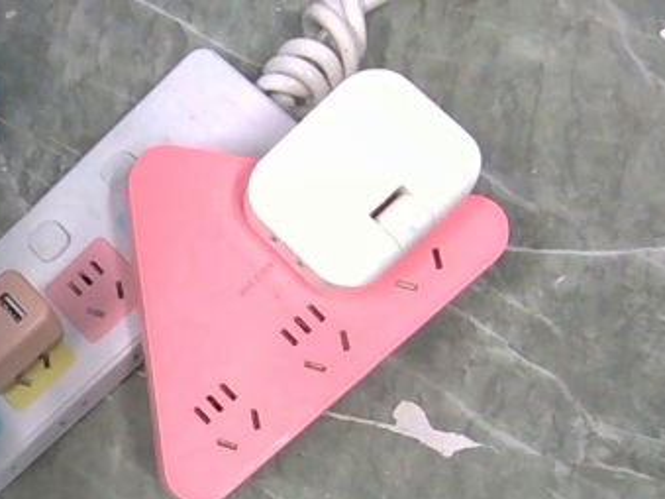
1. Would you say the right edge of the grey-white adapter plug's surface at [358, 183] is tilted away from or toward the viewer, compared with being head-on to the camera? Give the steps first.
Normal (right, down, forward): (0.16, -0.24, -0.96)
Result: Away.
